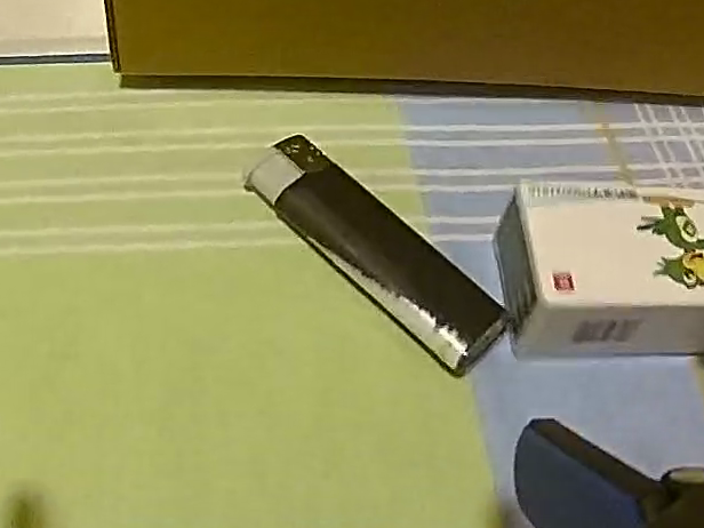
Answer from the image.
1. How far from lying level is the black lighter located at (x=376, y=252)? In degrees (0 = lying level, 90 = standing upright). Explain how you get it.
Ends: left (x=262, y=154); right (x=488, y=350)
Axis, right to left (right, down, forward): x=-0.72, y=-0.63, z=0.30
Up: x=0.15, y=-0.51, z=-0.85
Result: 2°
